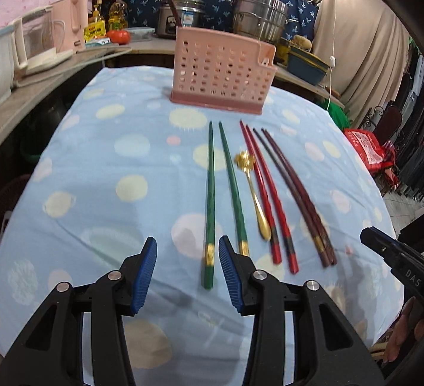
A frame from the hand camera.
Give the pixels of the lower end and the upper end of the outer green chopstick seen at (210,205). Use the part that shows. (208,289) and (210,121)
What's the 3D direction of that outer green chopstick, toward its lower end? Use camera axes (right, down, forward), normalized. [0.00, 0.81, -0.59]
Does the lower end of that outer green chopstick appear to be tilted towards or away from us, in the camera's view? Towards.
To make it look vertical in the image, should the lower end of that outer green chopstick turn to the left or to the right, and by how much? Turn it right by 1 degree.
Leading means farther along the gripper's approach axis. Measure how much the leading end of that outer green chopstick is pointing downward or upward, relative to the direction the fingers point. Up by 39 degrees.
